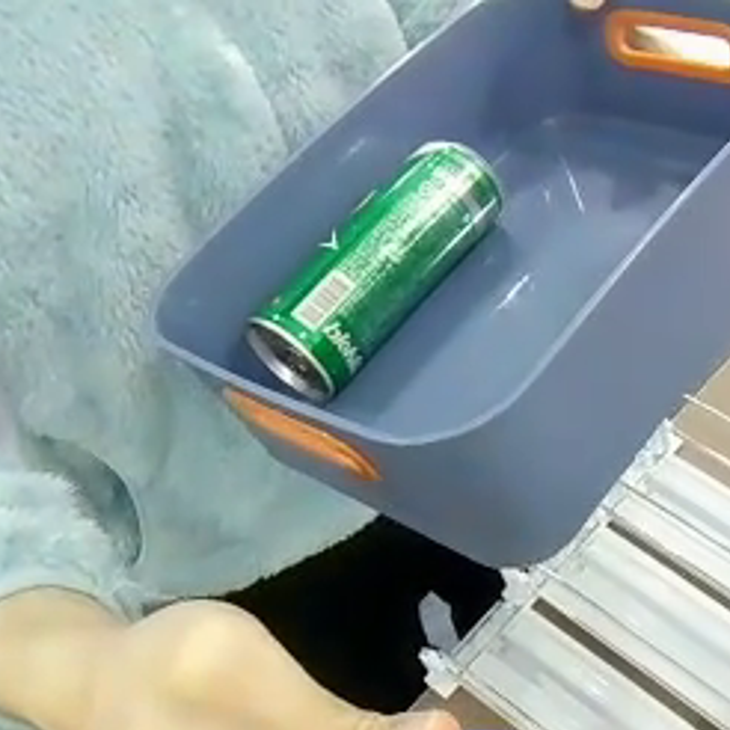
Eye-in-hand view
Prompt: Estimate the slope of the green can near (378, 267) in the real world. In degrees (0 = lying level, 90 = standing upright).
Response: 1 degree

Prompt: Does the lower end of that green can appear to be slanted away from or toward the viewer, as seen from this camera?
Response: Toward

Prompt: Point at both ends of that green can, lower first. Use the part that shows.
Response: (279, 378) and (482, 159)

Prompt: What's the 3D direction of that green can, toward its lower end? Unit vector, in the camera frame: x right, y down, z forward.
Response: x=-0.61, y=0.72, z=-0.33

